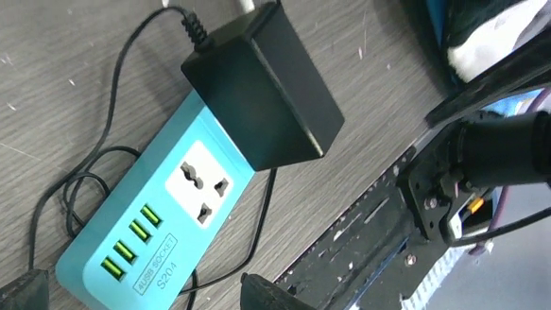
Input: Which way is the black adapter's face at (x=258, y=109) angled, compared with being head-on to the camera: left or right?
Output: left
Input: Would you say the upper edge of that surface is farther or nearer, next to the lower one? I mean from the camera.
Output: nearer
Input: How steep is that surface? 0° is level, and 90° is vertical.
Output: 84°
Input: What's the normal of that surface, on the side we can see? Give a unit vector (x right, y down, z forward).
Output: (-0.37, 0.64, -0.67)
